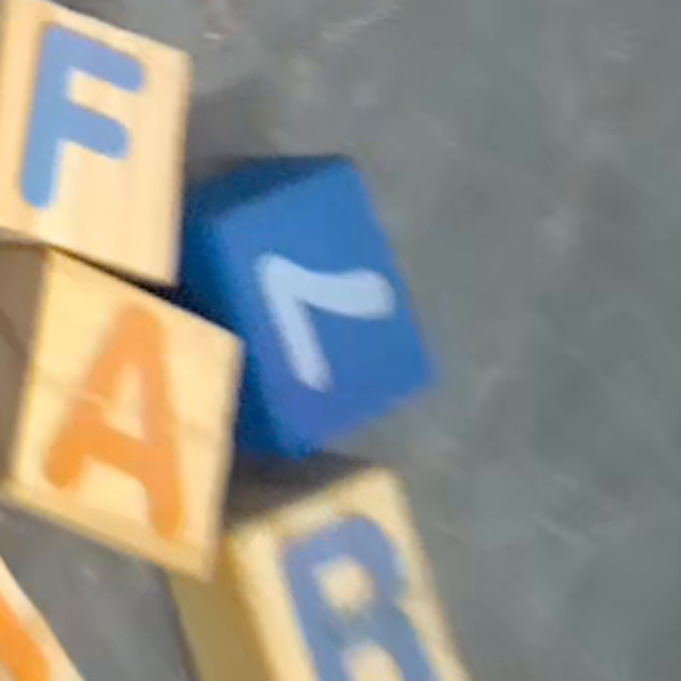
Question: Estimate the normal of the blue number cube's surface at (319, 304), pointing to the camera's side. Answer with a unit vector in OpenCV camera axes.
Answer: (0.76, 0.00, -0.66)

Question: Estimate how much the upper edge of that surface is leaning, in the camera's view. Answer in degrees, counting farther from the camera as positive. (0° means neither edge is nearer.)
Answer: 1

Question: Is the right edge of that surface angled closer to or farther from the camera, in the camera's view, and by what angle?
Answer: 49° farther from the camera.

